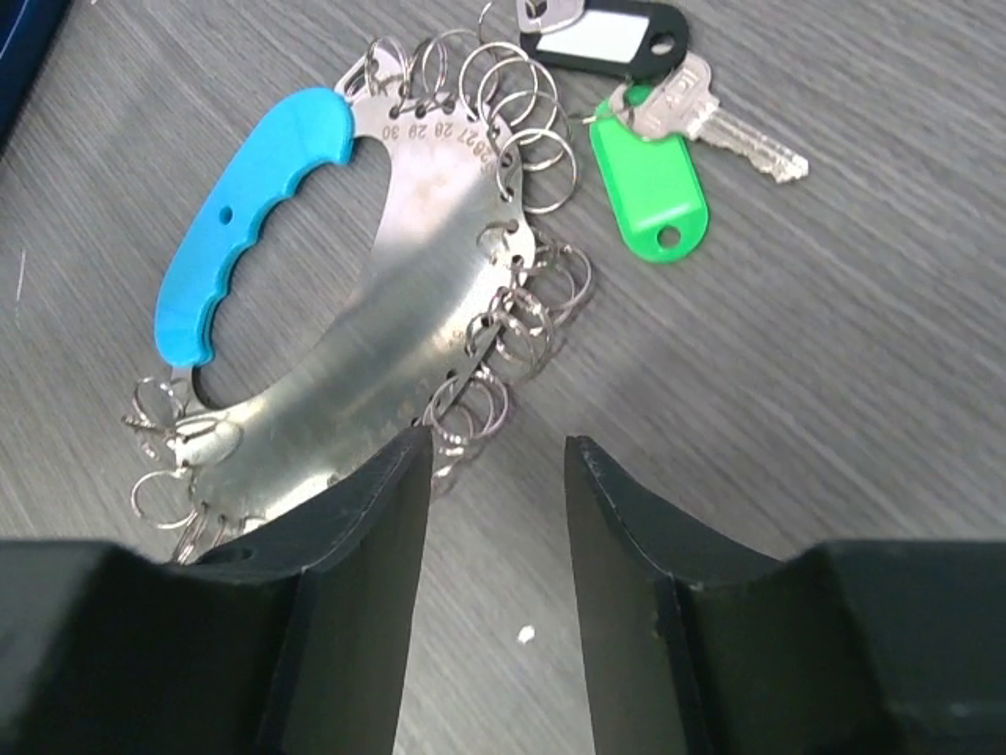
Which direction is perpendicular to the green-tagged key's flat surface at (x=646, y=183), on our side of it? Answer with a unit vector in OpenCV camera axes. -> x=-0.39, y=-0.07, z=-0.92
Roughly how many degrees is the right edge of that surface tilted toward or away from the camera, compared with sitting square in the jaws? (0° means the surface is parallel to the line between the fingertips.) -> 23 degrees toward the camera.
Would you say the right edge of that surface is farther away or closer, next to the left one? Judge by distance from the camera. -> Closer.
